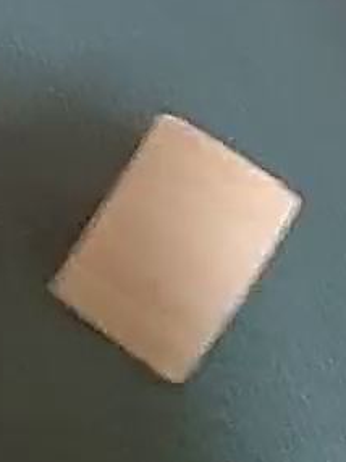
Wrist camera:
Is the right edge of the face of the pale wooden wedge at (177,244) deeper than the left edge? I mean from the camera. no
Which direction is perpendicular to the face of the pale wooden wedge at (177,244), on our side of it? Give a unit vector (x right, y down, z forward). [-0.25, -0.19, -0.95]
